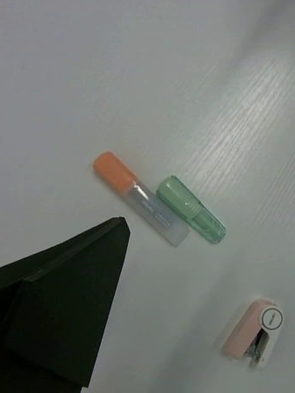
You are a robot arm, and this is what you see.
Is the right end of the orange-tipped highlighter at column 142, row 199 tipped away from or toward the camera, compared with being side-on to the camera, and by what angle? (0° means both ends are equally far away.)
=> 1° away from the camera
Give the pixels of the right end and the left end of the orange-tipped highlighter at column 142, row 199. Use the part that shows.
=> column 183, row 238 and column 98, row 157
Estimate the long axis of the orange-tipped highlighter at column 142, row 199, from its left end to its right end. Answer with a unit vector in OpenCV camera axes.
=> x=0.71, y=0.70, z=0.03
